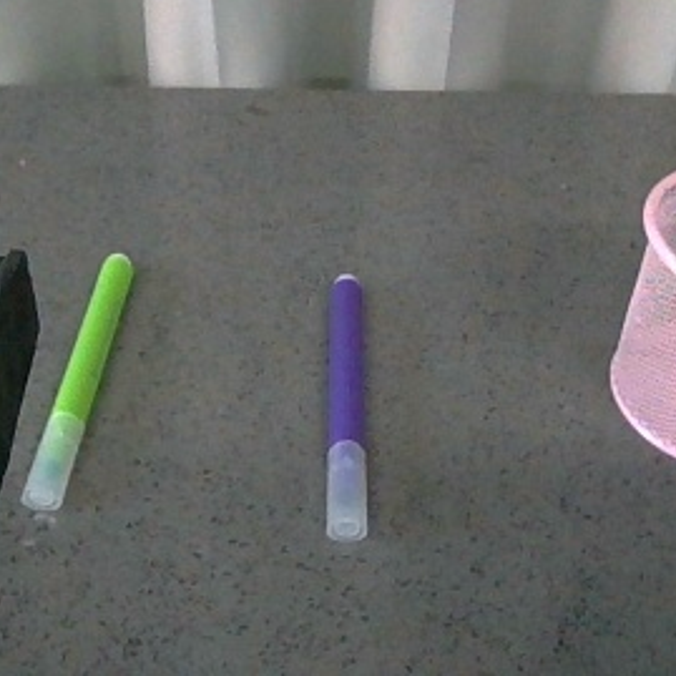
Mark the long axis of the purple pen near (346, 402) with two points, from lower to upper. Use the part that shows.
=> (346, 539) and (346, 275)
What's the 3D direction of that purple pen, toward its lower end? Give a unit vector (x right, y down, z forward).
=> [-0.01, 0.70, -0.72]
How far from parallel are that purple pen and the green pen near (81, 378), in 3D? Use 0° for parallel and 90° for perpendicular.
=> 4 degrees.
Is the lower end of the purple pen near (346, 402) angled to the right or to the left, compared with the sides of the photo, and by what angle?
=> 0 degrees.
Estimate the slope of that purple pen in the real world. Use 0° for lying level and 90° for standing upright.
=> 0 degrees.
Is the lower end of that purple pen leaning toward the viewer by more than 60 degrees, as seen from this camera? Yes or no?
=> No.
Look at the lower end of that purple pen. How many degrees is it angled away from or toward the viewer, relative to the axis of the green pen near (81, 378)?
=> Toward the viewer by 3 degrees.
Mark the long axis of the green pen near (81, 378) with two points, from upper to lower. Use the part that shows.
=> (122, 255) and (37, 510)
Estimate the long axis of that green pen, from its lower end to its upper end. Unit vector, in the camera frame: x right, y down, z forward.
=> [0.05, -0.73, 0.68]
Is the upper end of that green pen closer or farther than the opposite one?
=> Farther.
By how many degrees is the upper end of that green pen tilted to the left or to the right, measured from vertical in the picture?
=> To the right by 18 degrees.
